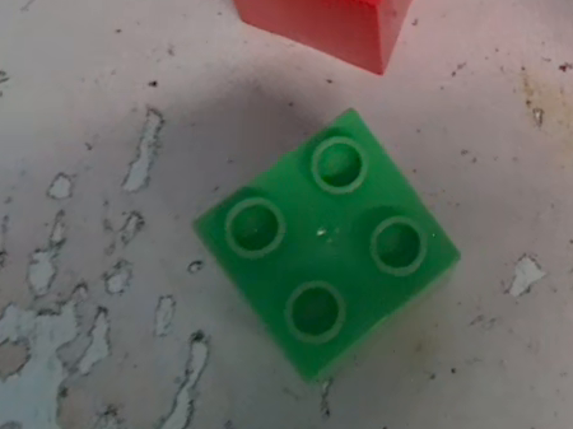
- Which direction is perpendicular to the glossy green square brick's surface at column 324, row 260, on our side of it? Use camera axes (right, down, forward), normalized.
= [-0.11, -0.14, -0.98]
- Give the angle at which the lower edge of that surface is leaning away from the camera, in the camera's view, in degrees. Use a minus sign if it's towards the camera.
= -5
